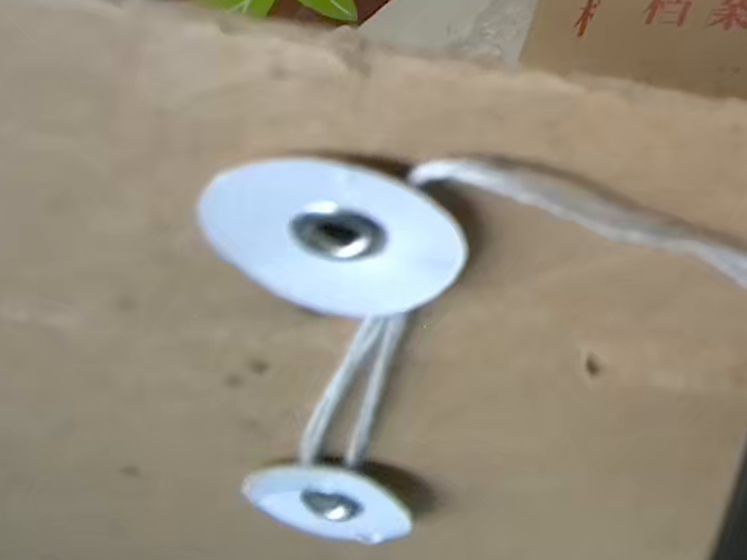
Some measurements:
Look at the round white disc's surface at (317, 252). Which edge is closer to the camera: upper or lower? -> Upper.
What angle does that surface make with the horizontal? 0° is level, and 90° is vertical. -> 82°.
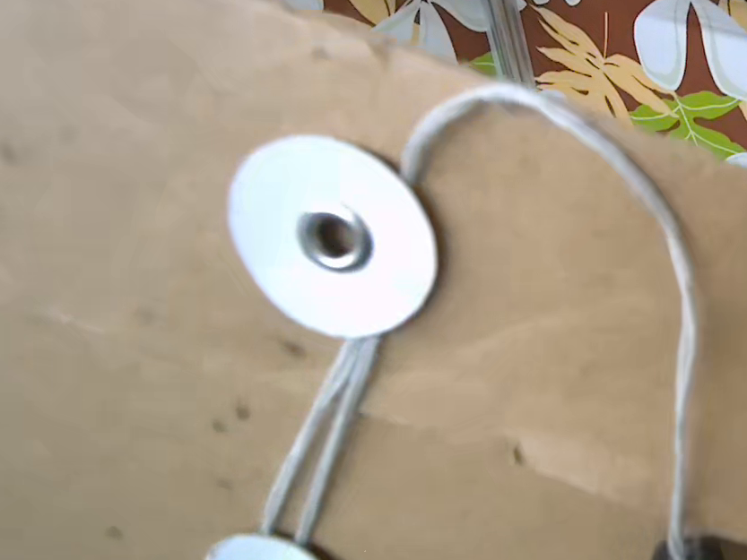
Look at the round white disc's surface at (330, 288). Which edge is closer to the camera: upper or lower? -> Upper.
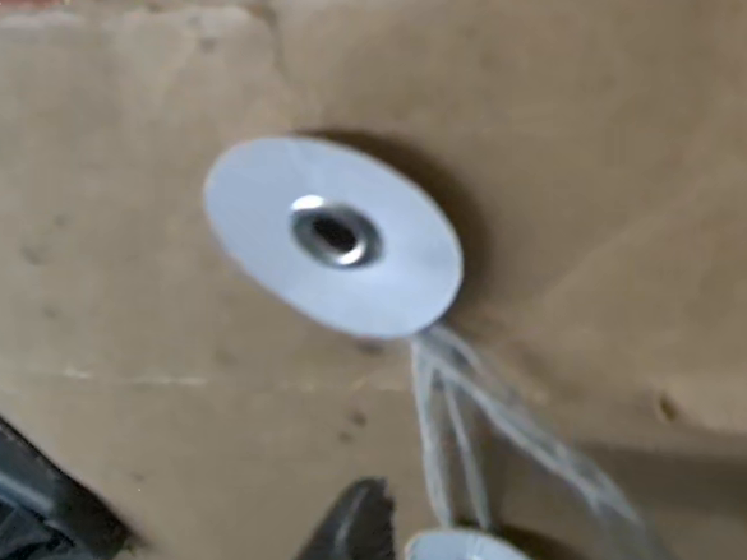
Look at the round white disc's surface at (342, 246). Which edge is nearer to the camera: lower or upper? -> Upper.
